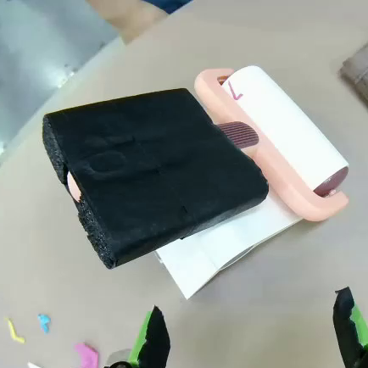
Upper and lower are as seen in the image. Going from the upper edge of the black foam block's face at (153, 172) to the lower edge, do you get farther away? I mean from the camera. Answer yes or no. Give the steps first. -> Normal (right, down, forward): x=0.27, y=-0.57, z=-0.77
Result: No
